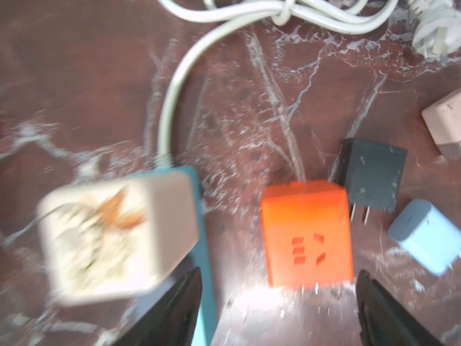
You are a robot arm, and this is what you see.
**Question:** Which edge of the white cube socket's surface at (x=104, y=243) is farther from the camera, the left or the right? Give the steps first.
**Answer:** Normal (right, down, forward): [-0.20, 0.05, -0.98]
Result: the left edge

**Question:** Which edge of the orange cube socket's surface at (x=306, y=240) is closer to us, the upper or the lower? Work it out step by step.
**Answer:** Normal (right, down, forward): [-0.24, 0.08, -0.97]
Result: the upper edge

